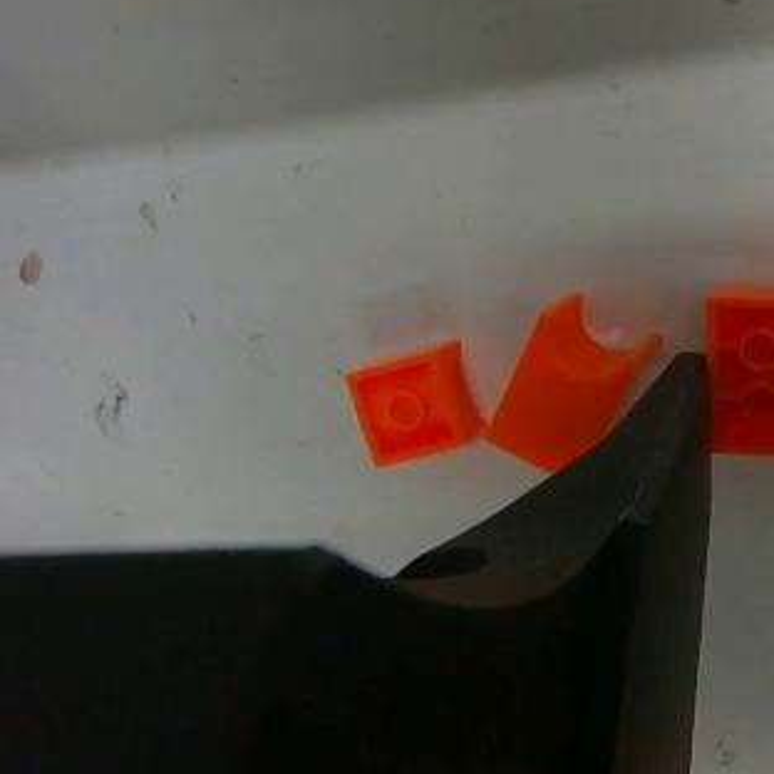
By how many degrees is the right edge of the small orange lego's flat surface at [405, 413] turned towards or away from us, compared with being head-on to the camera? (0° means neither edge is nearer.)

23 degrees towards

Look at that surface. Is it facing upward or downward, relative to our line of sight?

down

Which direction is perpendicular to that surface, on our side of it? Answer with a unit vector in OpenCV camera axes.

(-0.40, 0.24, -0.89)

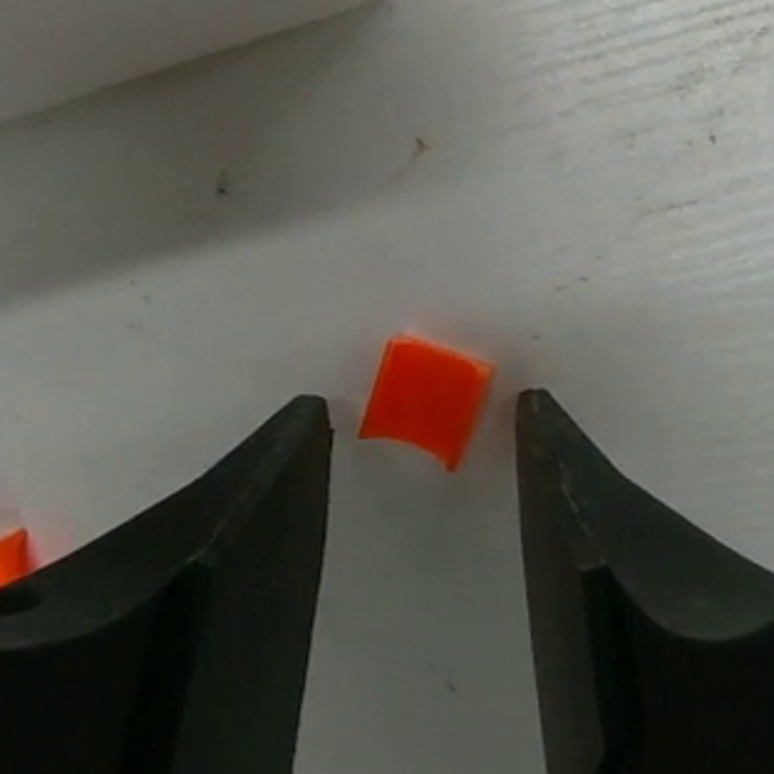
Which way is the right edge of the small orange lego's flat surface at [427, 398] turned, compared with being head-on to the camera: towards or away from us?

towards

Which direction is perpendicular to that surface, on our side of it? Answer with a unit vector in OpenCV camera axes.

(-0.19, 0.11, -0.98)

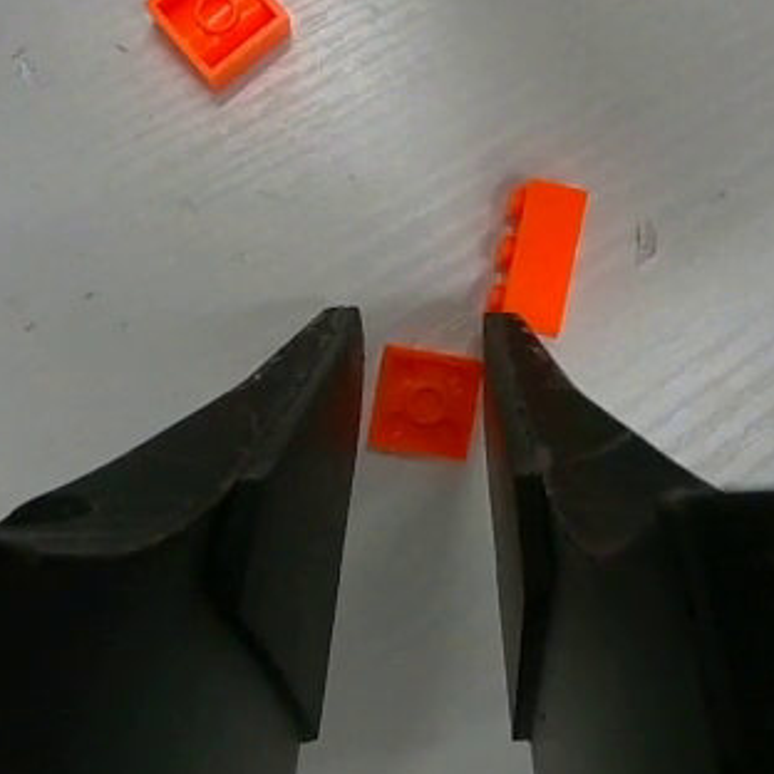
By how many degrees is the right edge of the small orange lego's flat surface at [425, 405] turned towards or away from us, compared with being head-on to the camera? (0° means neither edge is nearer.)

3 degrees away

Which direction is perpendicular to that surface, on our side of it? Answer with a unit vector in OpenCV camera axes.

(0.02, 0.09, -1.00)

